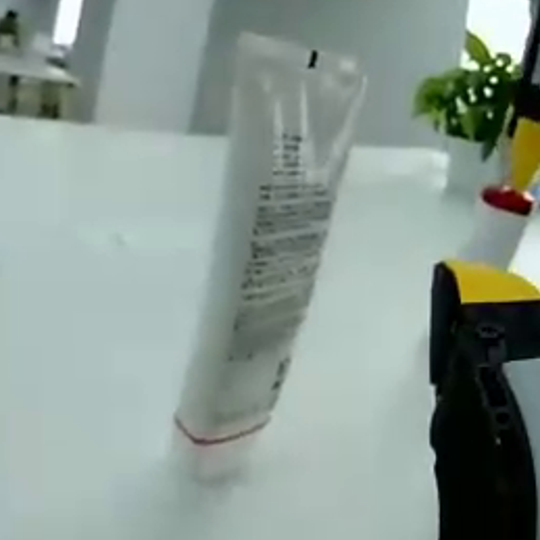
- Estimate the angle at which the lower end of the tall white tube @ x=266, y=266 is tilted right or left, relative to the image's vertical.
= 14 deg left
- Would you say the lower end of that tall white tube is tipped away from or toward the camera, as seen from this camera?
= Away
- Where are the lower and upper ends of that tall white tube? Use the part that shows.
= x=203, y=479 and x=310, y=42
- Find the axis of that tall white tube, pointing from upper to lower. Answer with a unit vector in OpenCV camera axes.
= [-0.21, 0.92, 0.34]
